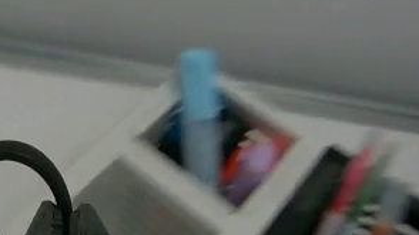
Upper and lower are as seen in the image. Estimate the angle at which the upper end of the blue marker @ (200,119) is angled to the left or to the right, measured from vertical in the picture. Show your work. Ends: upper (196,48); lower (203,189)
Result: 3° left
